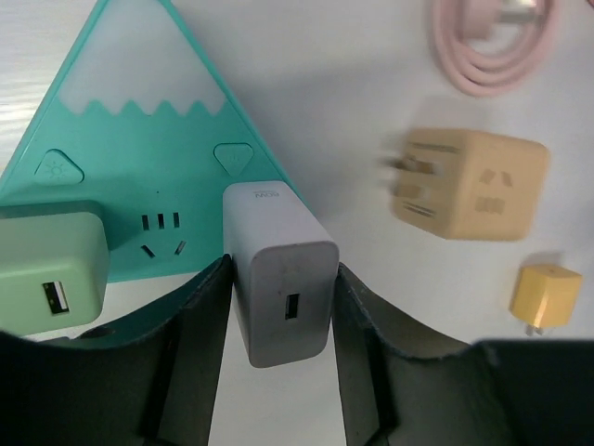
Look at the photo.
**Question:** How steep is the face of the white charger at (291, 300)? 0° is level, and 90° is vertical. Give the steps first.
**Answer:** Normal (right, down, forward): x=0.27, y=0.41, z=-0.87
Up: x=0.34, y=0.26, z=-0.91
Result: 9°

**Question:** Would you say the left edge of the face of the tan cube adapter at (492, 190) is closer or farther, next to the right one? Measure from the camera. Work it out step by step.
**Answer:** Normal (right, down, forward): x=0.30, y=0.25, z=-0.92
Result: closer

